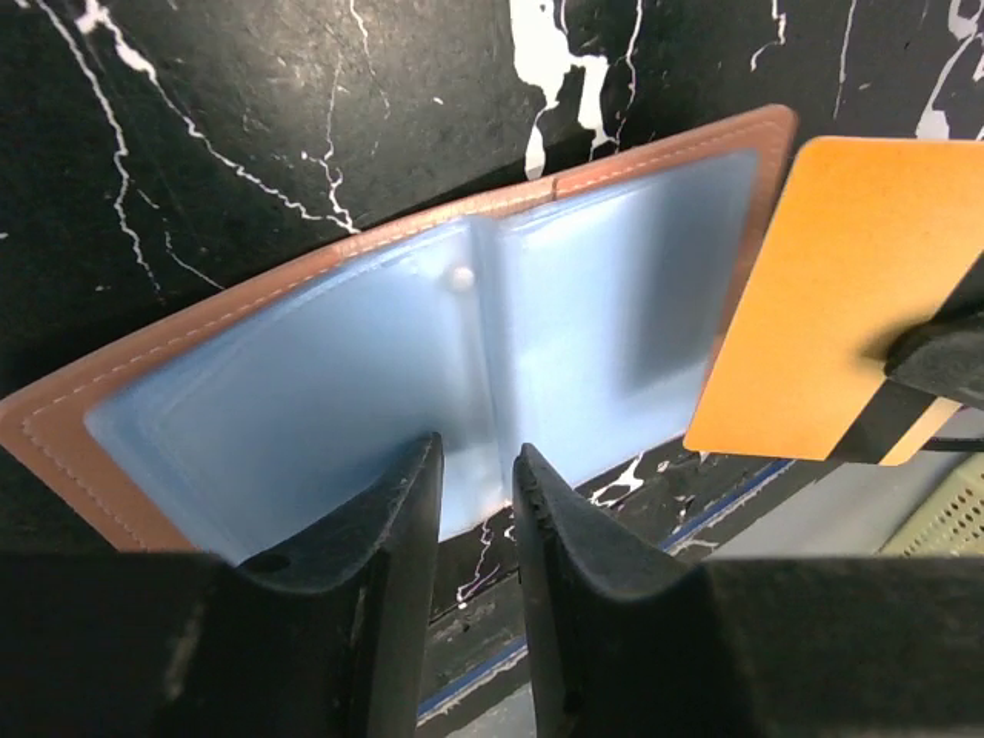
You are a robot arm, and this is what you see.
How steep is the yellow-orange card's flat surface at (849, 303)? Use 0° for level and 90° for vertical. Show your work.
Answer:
Normal (right, down, forward): (-0.11, 0.75, -0.66)
Up: (0.51, 0.58, -0.63)
Result: 38°
